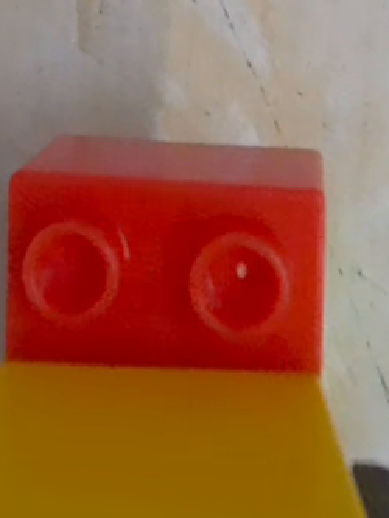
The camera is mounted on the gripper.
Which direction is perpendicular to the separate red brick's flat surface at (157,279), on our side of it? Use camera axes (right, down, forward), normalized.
[0.00, 0.26, -0.97]
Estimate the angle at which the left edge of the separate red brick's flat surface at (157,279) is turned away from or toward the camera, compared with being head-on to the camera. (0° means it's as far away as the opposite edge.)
away by 2°
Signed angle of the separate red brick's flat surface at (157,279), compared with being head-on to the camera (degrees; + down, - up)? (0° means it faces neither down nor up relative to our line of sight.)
16
